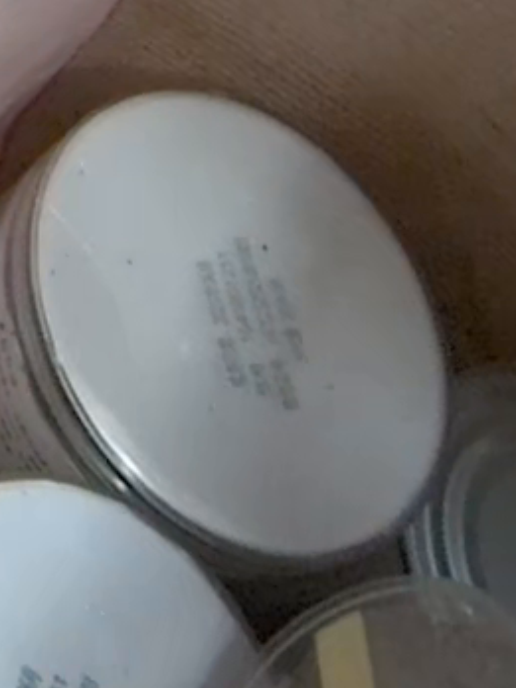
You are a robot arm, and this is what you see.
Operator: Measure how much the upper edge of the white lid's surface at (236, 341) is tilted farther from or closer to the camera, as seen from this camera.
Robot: 11° farther
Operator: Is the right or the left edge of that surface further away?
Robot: right
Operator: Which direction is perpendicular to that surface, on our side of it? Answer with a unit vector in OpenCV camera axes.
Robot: [0.53, -0.17, -0.83]
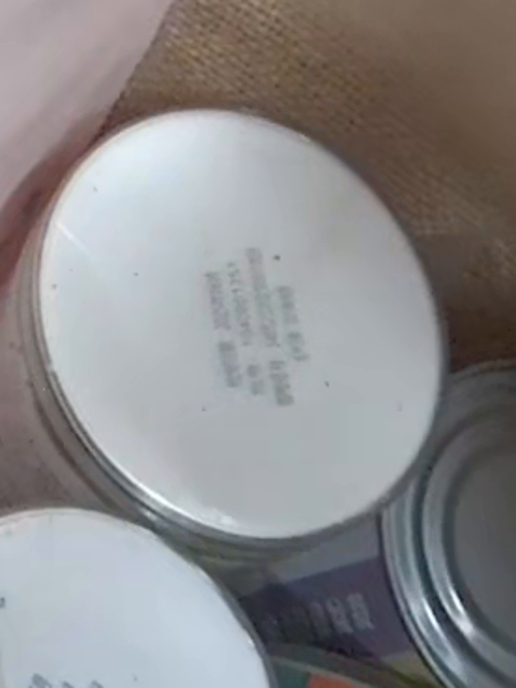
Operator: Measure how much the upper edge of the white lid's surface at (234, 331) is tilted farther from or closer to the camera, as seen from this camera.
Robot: 21° farther
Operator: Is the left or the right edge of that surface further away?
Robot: right
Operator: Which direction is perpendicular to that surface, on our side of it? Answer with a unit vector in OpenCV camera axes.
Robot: [0.32, -0.34, -0.89]
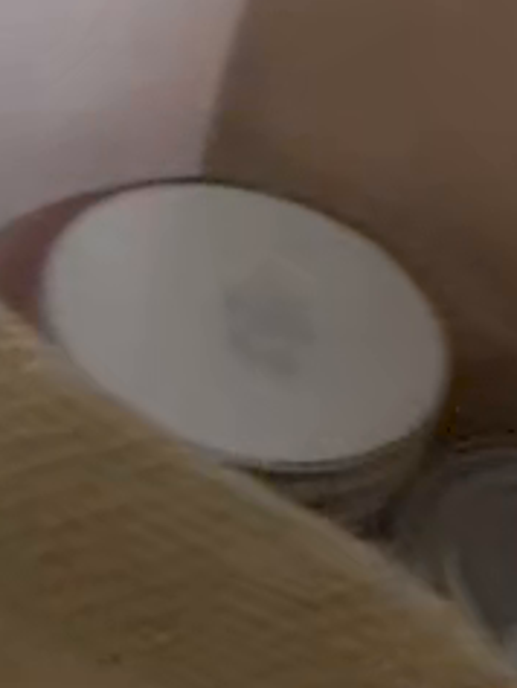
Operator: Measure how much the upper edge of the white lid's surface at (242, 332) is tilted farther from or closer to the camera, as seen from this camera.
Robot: 48° farther
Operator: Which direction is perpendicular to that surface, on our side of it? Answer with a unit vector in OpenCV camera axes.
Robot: [0.27, -0.72, -0.64]
